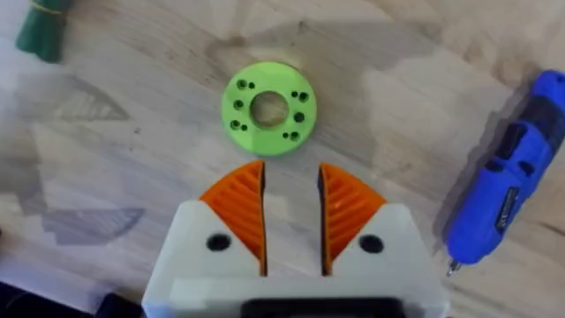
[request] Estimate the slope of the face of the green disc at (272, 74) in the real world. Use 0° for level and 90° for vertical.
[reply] 2°
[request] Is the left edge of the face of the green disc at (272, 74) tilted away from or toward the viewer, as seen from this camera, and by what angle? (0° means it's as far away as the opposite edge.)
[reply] 2° away from the viewer
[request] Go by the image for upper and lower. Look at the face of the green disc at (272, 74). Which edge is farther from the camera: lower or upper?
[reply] the lower edge
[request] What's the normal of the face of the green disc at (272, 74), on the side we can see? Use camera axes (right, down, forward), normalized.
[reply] (-0.01, 0.39, -0.92)
